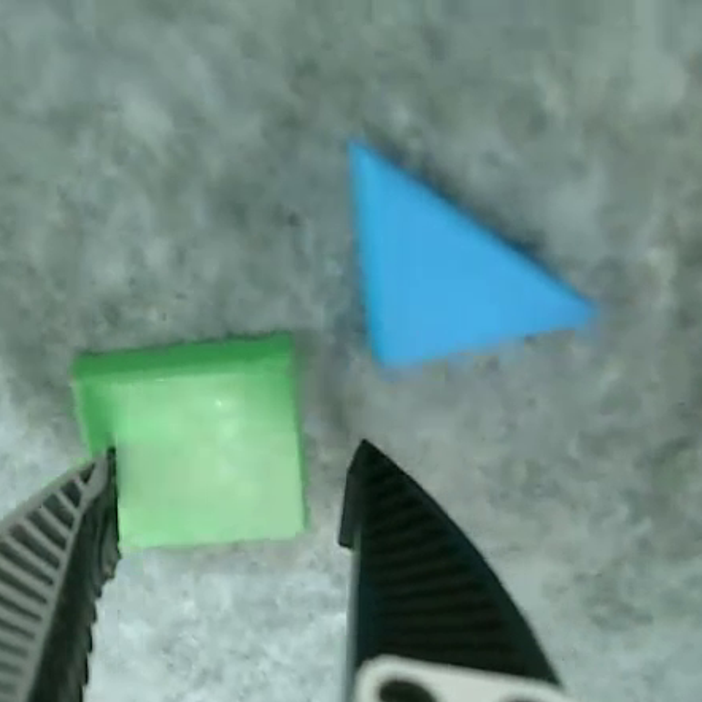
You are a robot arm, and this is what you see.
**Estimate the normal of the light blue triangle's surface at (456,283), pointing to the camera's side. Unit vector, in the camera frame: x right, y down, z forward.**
(0.28, 0.45, -0.85)

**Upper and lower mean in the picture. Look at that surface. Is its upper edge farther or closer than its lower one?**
Closer

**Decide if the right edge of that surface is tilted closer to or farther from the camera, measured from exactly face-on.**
Farther

